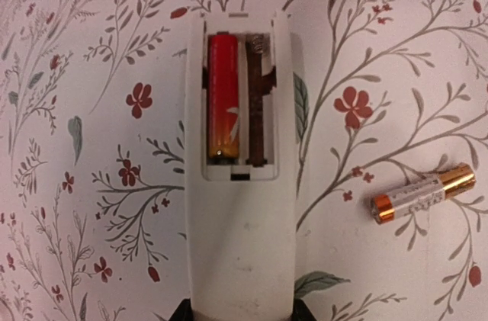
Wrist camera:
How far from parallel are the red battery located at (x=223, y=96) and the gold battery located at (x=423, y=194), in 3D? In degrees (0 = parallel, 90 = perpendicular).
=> 74 degrees
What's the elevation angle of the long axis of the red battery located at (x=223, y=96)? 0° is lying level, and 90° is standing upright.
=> 0 degrees
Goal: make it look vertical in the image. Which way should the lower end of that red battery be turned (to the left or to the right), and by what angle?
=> turn it 1 degree left
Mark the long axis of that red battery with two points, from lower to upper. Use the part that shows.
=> (x=224, y=159) and (x=222, y=34)
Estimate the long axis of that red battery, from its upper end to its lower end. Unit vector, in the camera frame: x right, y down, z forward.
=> x=0.03, y=1.00, z=-0.05
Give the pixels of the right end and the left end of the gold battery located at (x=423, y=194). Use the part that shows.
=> (x=473, y=173) and (x=372, y=213)
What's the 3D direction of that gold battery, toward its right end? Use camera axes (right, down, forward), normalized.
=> x=0.93, y=-0.32, z=-0.18
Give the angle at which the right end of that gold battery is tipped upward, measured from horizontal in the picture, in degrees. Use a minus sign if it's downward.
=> 21
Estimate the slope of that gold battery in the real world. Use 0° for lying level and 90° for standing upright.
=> 3 degrees
